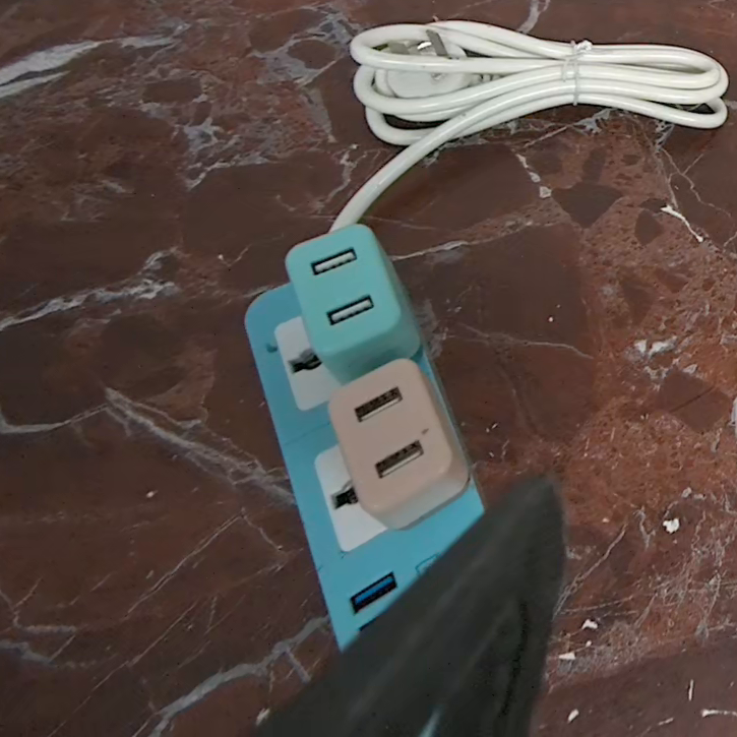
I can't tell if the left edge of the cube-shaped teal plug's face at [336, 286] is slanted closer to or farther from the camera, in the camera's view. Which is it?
Farther.
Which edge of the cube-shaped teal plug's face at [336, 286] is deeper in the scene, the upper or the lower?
Upper.
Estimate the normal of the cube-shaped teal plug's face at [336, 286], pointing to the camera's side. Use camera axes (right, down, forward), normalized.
(-0.25, -0.26, -0.93)
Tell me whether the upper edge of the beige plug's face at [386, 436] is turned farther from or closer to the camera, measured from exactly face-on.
Farther.
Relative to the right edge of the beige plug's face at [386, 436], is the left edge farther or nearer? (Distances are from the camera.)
Farther.
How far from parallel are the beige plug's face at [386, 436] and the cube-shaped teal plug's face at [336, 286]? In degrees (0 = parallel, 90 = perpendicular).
0 degrees.
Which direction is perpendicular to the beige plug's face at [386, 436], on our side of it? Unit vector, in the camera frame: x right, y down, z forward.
(-0.25, -0.25, -0.93)
